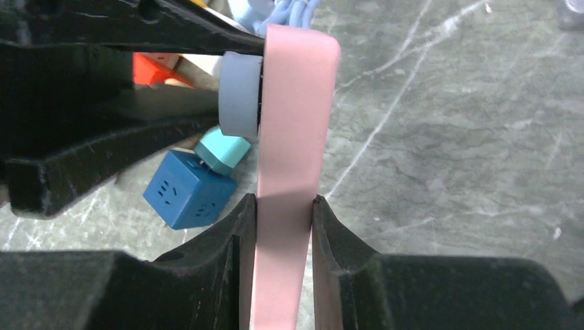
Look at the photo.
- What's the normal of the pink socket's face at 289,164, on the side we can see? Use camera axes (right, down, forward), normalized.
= [0.08, 0.44, -0.90]
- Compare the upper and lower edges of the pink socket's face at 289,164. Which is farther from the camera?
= Lower.
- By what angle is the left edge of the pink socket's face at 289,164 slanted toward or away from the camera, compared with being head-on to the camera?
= Toward by 4°.
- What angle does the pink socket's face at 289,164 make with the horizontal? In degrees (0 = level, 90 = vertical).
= 43°.
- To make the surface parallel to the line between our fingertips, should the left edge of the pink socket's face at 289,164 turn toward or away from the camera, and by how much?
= Turn it away from the camera by 6°.
